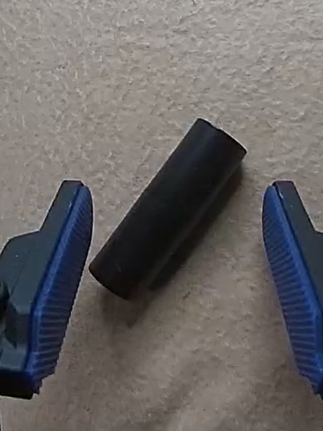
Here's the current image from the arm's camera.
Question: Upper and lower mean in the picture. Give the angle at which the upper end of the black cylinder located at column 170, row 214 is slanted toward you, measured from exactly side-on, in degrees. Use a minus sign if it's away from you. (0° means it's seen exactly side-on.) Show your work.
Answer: Ends: upper column 226, row 133; lower column 112, row 292
Axis, lower to upper (right, down, forward): [0.58, -0.81, -0.09]
Result: 5

